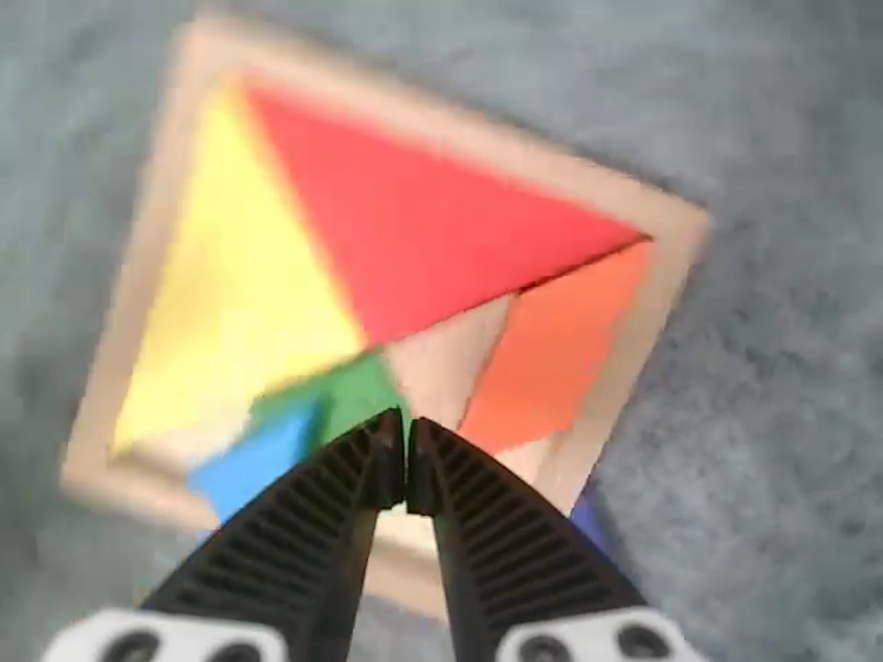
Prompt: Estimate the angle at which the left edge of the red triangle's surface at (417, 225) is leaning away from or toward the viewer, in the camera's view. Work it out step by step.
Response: Normal (right, down, forward): [-0.02, 0.22, -0.98]
Result: 3 deg away from the viewer

